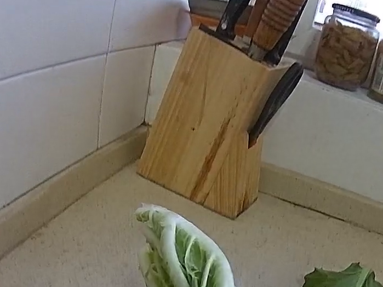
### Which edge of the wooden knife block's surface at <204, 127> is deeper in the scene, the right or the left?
the left edge

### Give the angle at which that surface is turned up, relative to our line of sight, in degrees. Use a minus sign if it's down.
-14

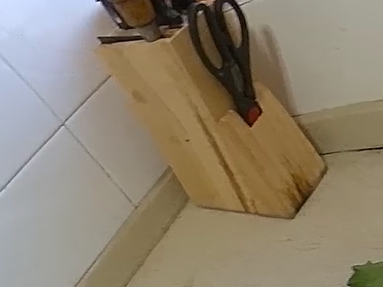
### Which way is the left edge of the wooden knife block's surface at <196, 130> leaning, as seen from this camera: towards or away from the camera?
away from the camera

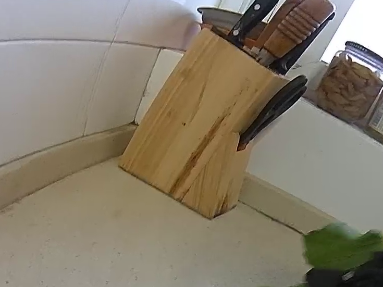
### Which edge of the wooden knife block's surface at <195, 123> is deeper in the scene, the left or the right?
the left edge

